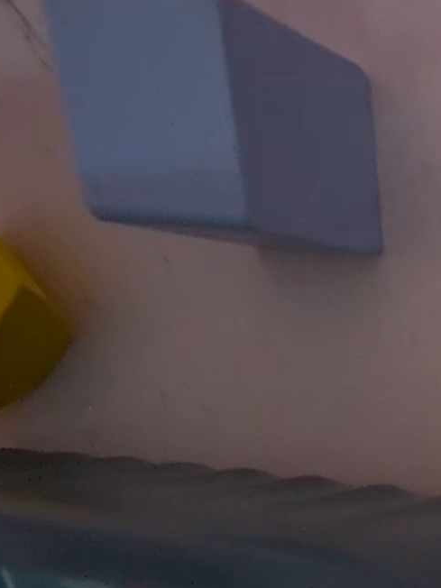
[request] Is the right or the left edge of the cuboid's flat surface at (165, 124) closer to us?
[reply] Right
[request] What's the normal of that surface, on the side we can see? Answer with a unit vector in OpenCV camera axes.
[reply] x=-0.72, y=0.06, z=-0.69
